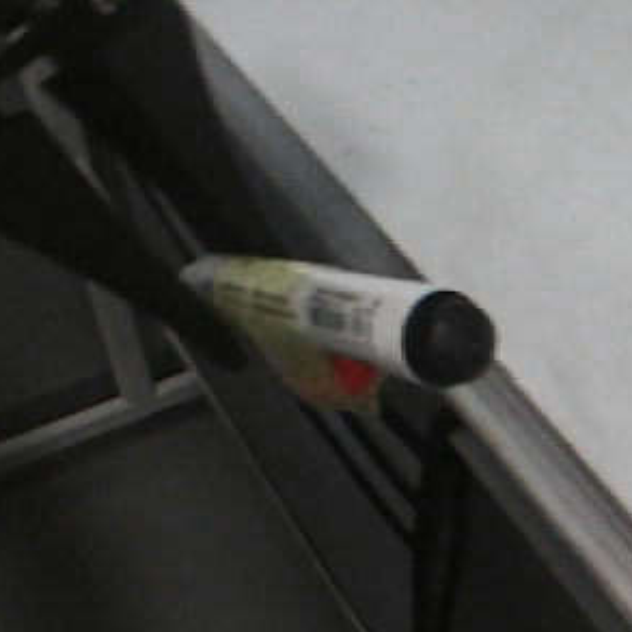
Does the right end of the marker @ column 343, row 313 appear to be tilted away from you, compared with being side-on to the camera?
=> No
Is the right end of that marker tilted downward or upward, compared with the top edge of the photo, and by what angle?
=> 15° down
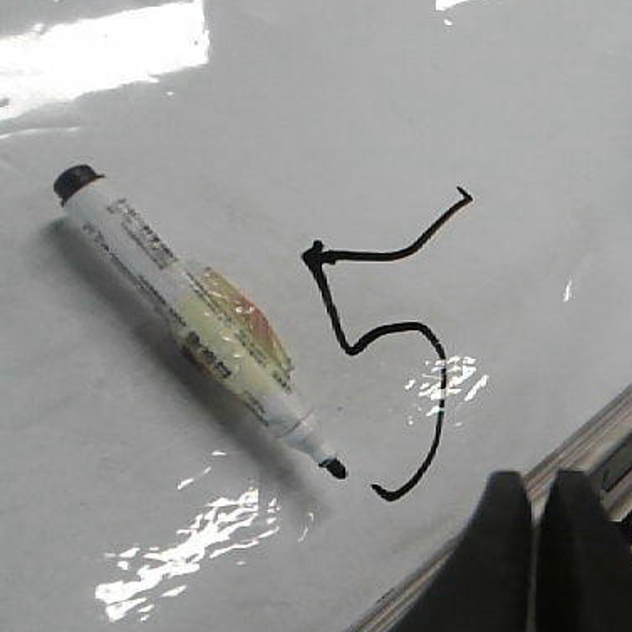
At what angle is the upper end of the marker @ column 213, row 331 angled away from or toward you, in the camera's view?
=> 1° toward
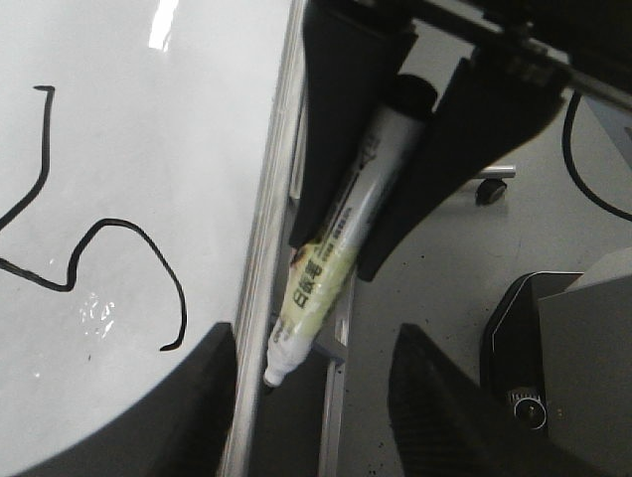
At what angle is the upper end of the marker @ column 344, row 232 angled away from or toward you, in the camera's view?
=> 38° toward
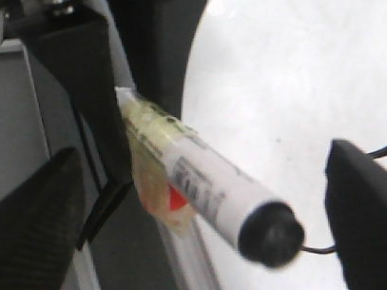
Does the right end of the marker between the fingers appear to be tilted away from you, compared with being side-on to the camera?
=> No
